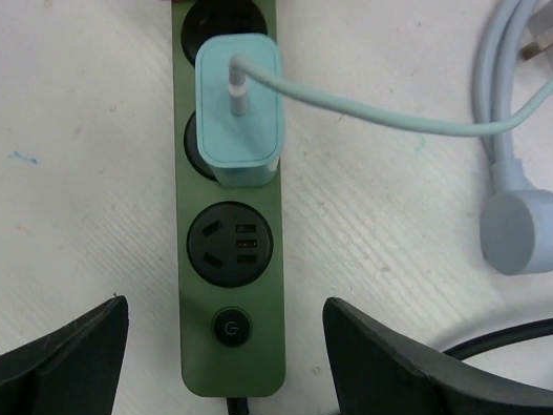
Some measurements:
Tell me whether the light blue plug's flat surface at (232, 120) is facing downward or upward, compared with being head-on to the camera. Upward
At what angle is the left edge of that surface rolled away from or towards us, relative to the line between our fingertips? Away from us by 4°
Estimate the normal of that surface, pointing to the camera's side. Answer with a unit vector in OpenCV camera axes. x=0.05, y=-0.08, z=-1.00
